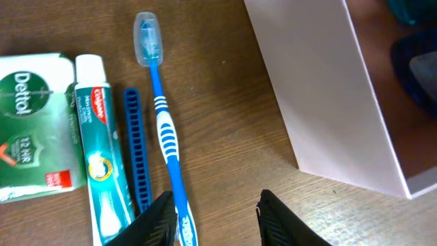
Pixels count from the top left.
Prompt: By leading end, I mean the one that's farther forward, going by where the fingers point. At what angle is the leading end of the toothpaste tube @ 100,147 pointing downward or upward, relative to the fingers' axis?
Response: 66° upward

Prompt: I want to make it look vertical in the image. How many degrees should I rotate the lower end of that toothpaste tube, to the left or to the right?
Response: turn it 8° to the left

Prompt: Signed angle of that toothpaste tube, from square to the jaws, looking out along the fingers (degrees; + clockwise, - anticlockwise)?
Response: -8

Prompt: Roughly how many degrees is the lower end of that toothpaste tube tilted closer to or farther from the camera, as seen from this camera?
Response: 5° farther from the camera

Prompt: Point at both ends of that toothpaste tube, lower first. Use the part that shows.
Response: 115,241 and 87,55

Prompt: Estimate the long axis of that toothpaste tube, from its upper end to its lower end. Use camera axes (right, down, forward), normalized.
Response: [0.12, 0.99, 0.04]

